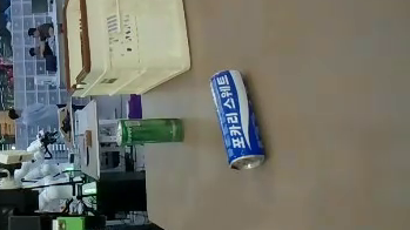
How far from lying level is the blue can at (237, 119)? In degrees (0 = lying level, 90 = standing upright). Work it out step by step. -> Ends: upper (222, 71); lower (250, 168)
Axis, lower to upper (right, down, forward): [-0.24, -0.90, 0.37]
Up: [-0.92, 0.02, -0.40]
Result: 3°
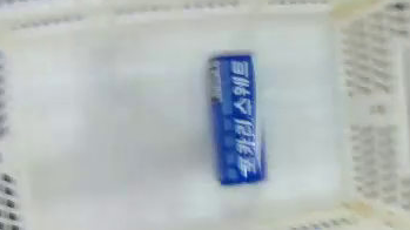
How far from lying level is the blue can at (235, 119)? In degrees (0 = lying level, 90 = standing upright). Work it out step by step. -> Ends: upper (229, 53); lower (242, 184)
Axis, lower to upper (right, down, forward): [-0.10, -0.99, 0.00]
Up: [0.11, 0.00, -0.99]
Result: 1°
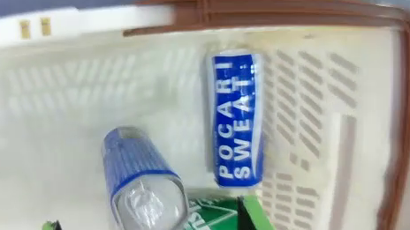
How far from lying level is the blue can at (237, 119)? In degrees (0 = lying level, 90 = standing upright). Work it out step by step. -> Ends: upper (233, 51); lower (238, 187)
Axis, lower to upper (right, down, forward): [-0.06, -0.97, -0.22]
Up: [0.34, 0.20, -0.92]
Result: 0°
